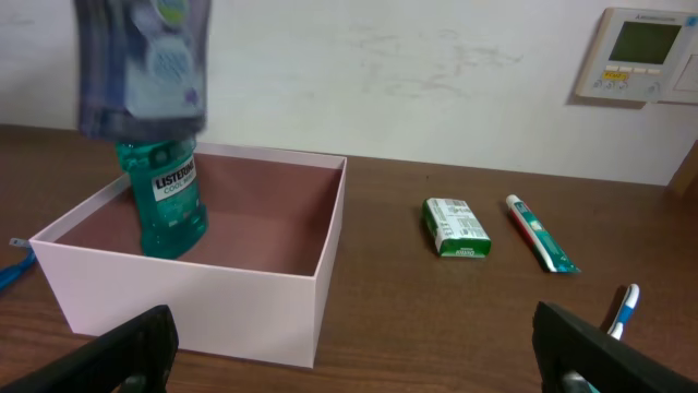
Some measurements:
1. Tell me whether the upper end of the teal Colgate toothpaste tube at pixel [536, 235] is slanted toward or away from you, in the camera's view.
Away from me
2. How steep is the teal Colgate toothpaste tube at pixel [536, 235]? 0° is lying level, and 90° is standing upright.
5°
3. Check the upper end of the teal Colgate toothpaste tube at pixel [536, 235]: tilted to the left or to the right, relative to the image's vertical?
To the left
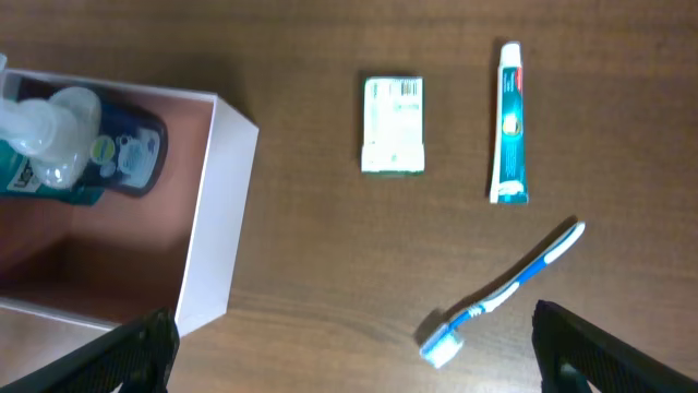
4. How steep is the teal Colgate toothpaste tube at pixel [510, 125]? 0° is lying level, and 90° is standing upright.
5°
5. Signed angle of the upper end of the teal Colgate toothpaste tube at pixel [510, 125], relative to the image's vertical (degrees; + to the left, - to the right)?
0
